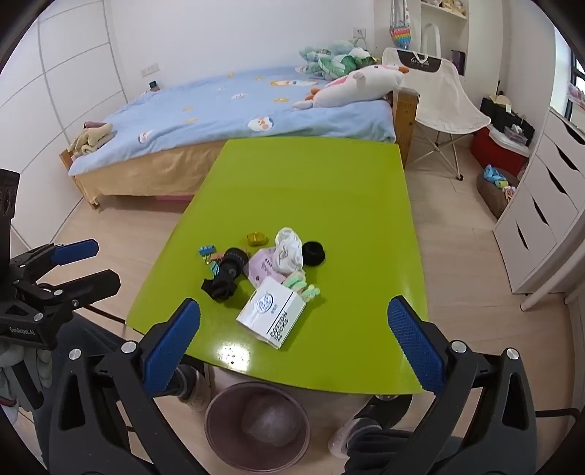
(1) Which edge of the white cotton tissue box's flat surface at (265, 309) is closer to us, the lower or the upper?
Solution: The lower edge
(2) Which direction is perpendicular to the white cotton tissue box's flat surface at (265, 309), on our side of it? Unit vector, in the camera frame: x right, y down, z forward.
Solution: (0.18, -0.48, -0.86)
